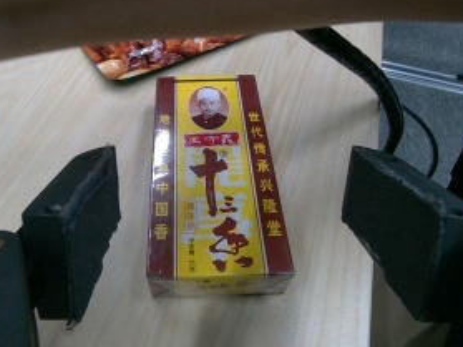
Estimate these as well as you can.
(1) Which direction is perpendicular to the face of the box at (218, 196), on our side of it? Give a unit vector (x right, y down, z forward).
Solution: x=0.08, y=-0.57, z=-0.82
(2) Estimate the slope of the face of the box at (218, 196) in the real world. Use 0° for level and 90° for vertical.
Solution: 0 degrees
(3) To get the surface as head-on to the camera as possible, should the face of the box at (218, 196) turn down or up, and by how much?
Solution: turn it 31 degrees down
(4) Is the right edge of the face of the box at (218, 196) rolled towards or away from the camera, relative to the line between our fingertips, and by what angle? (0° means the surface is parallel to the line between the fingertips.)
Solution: 1 degree away from the camera
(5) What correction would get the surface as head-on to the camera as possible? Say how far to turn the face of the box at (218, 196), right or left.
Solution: turn it 4 degrees left
